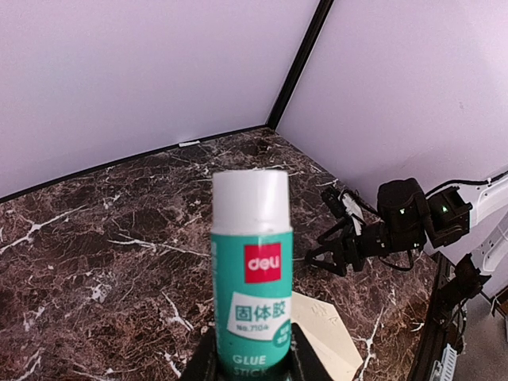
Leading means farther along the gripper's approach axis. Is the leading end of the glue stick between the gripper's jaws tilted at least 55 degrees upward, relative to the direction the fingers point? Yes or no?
Yes
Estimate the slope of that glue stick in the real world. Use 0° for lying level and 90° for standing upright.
45 degrees
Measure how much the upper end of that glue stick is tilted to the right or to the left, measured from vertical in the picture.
1 degree to the left
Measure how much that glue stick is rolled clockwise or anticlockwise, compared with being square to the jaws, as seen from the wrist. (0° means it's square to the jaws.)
0 degrees
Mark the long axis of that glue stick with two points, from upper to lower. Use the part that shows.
(249, 170) and (254, 379)
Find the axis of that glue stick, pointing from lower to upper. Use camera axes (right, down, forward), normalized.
x=-0.03, y=-1.00, z=0.03
